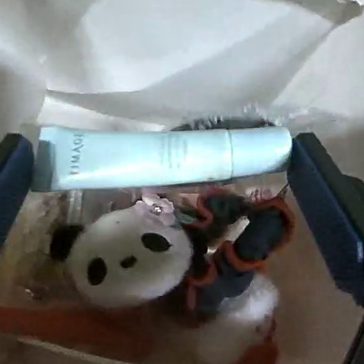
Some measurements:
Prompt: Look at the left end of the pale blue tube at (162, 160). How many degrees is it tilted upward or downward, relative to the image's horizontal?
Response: 2° down

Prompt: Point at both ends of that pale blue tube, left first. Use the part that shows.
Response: (32, 160) and (292, 150)

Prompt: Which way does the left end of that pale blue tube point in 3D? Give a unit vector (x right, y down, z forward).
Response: [-1.00, 0.05, -0.03]

